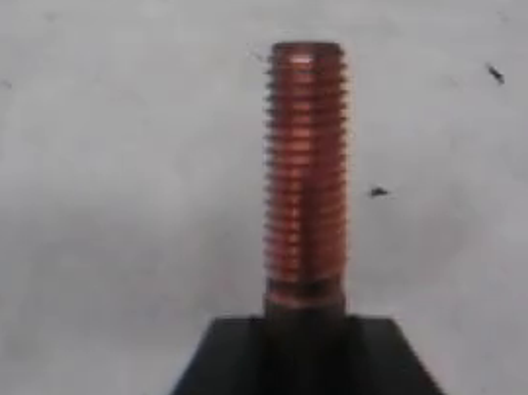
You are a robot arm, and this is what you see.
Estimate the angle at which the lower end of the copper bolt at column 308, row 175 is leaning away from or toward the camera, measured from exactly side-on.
3° away from the camera

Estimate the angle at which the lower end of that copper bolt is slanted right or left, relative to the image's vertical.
2° left

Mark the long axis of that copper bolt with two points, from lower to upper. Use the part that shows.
column 304, row 310 and column 312, row 42

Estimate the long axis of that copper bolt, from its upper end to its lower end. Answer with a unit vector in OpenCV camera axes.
[-0.03, 1.00, 0.08]

